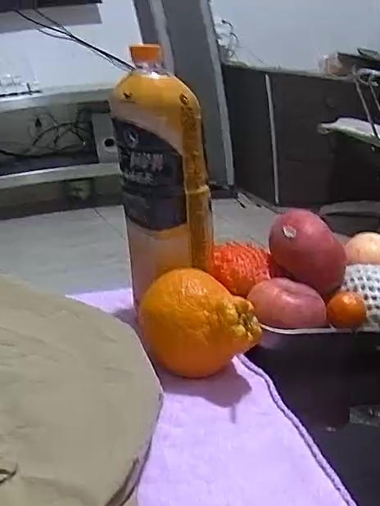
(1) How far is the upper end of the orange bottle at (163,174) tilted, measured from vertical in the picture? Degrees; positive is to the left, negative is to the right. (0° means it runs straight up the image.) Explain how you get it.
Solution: Ends: upper (148,44); lower (168,307)
Result: 4
